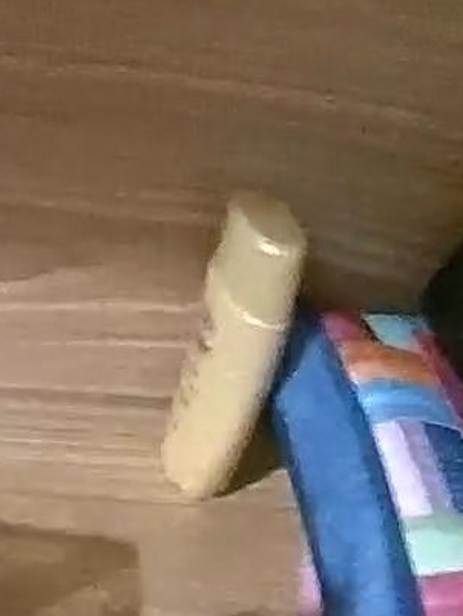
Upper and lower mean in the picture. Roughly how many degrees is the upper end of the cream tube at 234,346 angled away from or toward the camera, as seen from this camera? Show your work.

Ends: upper 273,197; lower 184,492
Axis, lower to upper (right, down, forward): [0.25, -0.82, -0.52]
Result: 34 degrees toward

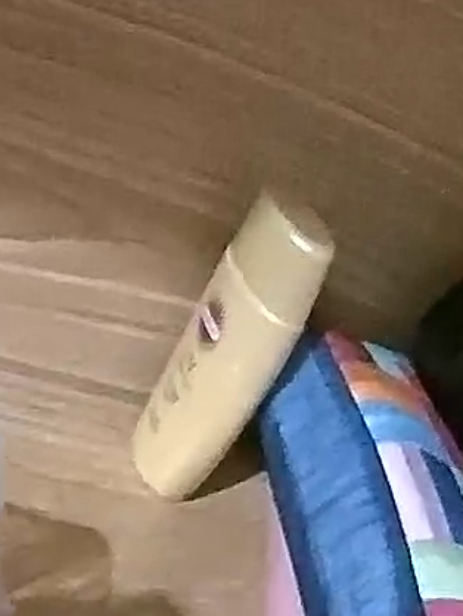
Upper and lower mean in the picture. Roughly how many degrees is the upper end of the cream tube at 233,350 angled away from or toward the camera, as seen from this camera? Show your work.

Ends: upper 302,206; lower 152,489
Axis, lower to upper (right, down, forward): [0.44, -0.80, -0.41]
Result: 27 degrees toward

